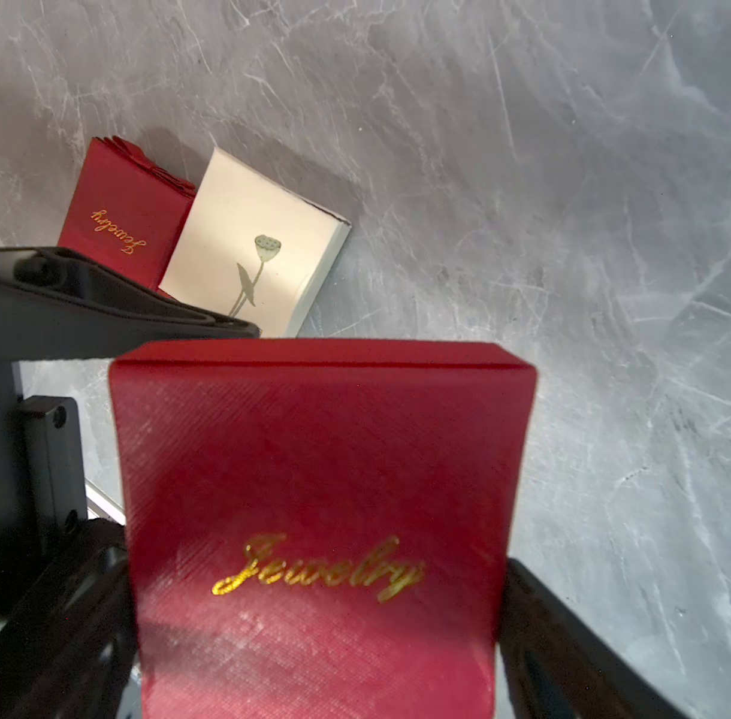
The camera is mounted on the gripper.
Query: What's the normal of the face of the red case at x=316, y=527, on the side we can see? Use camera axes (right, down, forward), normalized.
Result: [0.14, 0.23, -0.96]
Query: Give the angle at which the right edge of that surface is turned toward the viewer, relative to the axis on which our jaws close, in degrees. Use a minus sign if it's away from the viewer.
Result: -2
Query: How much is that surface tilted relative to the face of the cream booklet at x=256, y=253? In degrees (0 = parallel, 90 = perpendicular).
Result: 17°
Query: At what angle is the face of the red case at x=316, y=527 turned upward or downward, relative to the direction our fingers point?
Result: Up by 14°
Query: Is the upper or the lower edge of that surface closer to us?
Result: Upper
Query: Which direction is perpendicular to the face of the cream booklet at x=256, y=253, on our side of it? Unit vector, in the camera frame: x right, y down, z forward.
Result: [-0.14, 0.14, -0.98]
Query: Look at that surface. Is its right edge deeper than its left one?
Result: No
